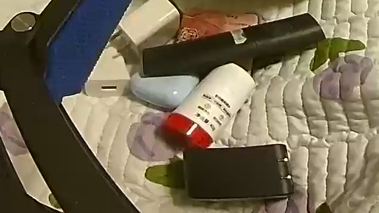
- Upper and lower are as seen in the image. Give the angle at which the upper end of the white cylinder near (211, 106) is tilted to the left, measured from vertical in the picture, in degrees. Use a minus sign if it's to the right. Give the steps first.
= Ends: upper (241, 67); lower (181, 143)
Result: -39
